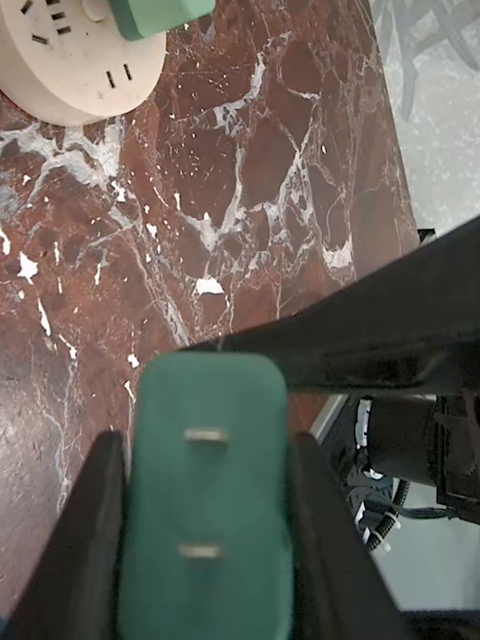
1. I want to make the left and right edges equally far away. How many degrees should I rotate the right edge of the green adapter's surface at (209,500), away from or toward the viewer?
Turn it toward the viewer by 1°.
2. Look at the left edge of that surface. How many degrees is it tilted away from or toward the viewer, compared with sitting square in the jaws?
Toward by 1°.
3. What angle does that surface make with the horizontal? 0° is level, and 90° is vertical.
55°.
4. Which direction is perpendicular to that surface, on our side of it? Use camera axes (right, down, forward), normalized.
[0.06, -0.38, -0.92]
